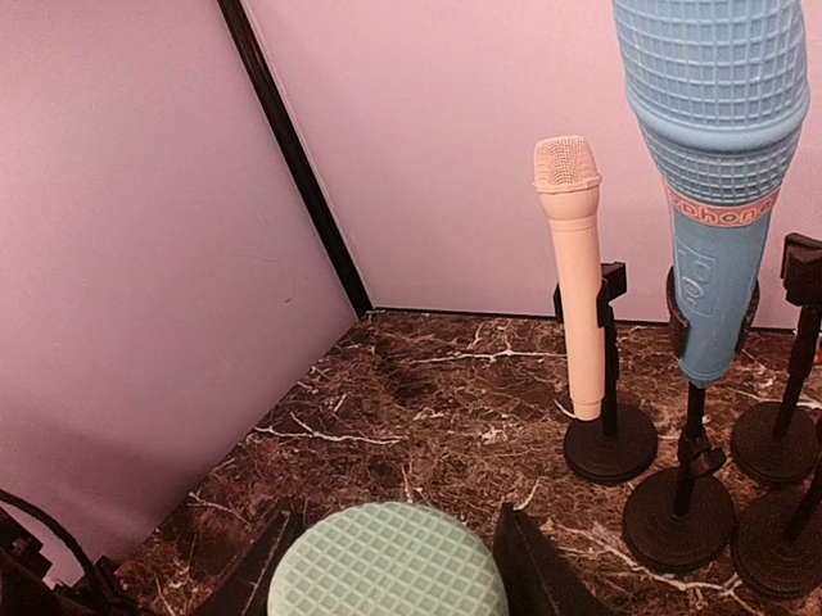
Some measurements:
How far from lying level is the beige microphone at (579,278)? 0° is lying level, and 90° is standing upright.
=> 83°.
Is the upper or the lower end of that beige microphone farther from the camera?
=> Lower.
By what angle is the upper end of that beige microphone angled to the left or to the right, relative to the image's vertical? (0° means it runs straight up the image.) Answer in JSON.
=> {"direction": "left", "degrees": 6}
